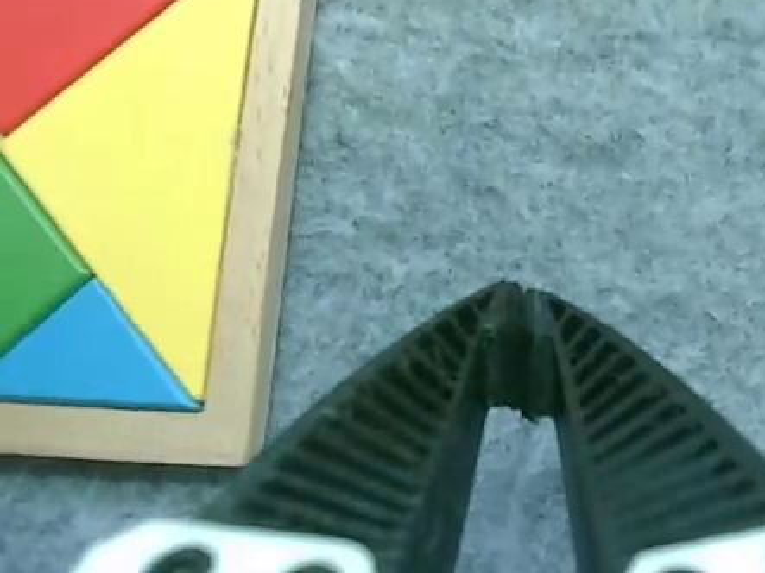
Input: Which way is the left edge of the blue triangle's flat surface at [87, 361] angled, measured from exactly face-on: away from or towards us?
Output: away from us
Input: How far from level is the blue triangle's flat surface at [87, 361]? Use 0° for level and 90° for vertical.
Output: 1°
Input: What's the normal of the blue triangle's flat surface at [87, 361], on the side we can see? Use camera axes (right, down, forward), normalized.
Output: x=-0.25, y=-0.03, z=-0.97
